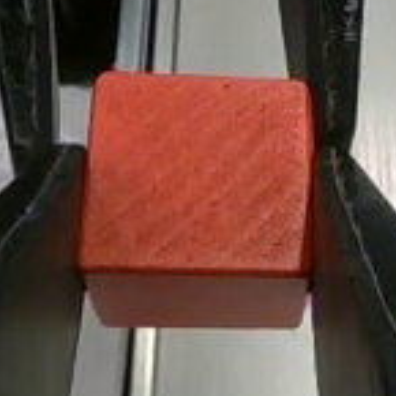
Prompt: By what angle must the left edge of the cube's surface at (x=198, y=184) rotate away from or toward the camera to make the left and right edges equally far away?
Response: 0°

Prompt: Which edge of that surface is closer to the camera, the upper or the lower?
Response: the lower edge

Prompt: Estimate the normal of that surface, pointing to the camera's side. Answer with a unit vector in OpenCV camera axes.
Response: [-0.01, -0.37, -0.93]

